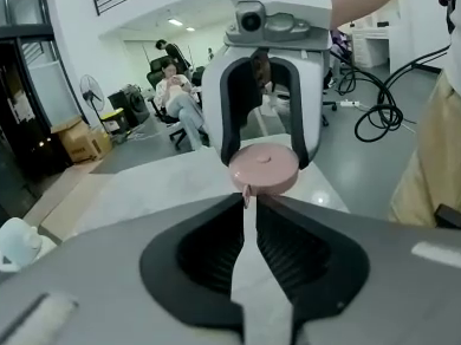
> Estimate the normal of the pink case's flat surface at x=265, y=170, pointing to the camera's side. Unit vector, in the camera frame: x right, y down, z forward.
(-0.22, -0.63, -0.75)
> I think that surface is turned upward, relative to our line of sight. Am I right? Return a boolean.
true
